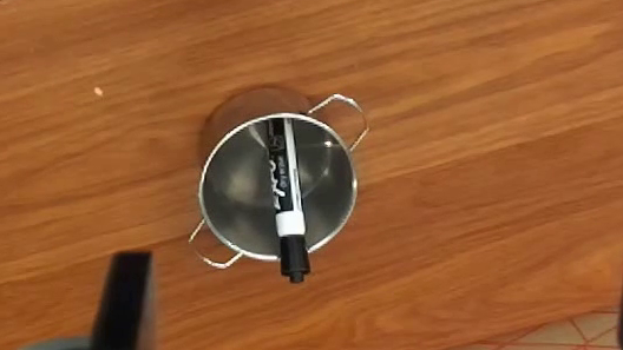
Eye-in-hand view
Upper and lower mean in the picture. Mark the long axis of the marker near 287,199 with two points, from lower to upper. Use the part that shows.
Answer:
296,282 and 279,117
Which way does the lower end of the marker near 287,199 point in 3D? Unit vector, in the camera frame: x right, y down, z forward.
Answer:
x=0.11, y=0.97, z=-0.23
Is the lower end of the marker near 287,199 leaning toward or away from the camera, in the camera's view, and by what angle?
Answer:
Toward the camera by 12°.
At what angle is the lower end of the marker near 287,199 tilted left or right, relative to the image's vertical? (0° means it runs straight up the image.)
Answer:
Right by 6°.
